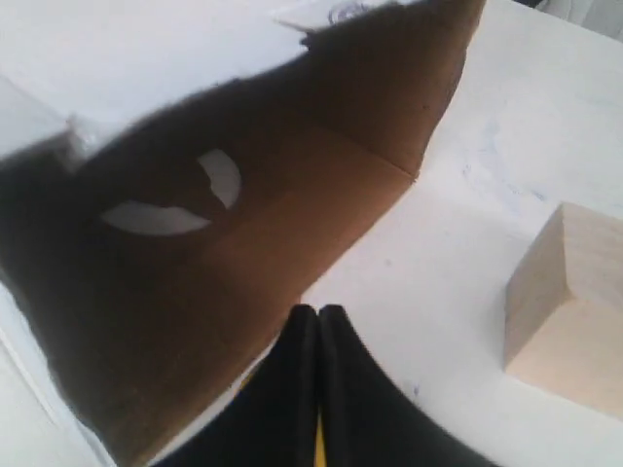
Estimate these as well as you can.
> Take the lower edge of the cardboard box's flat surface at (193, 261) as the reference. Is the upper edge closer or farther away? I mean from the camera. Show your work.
Normal (right, down, forward): [0.13, -0.70, -0.70]
Result: farther away
